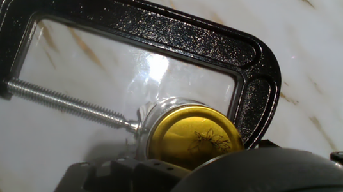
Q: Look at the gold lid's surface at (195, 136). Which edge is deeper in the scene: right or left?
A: The right edge.
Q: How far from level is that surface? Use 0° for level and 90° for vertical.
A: 3°.
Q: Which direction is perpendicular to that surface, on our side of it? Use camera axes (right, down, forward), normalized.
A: (0.12, 0.03, -0.99)
